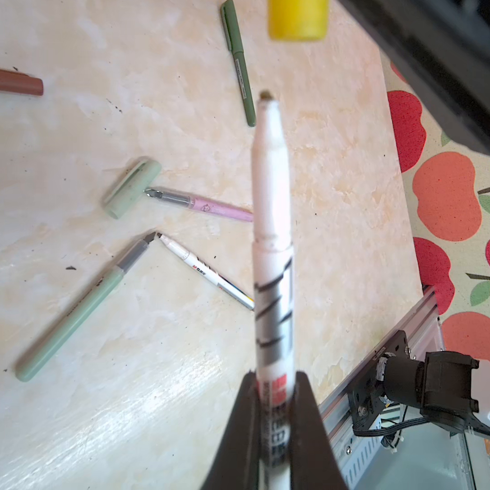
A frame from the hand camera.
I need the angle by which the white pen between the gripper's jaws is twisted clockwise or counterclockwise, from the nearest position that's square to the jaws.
CCW by 1°
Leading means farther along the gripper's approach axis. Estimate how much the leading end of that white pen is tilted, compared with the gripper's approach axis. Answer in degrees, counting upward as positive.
73
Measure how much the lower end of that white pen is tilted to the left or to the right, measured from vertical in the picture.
Right by 1°
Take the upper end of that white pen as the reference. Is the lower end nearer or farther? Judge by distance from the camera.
Farther
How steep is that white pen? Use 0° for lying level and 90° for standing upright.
14°
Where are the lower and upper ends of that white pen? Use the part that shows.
(276, 489) and (270, 91)
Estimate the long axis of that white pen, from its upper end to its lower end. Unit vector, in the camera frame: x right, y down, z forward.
(0.04, 0.97, 0.25)
